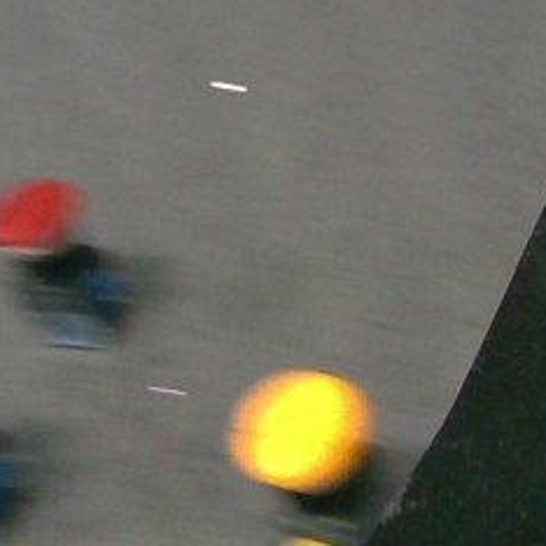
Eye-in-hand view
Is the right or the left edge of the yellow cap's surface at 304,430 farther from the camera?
The left edge
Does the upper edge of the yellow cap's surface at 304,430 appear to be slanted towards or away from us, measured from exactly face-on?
Away from us
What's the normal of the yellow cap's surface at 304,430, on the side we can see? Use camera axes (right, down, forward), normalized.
x=-0.25, y=-0.60, z=-0.76
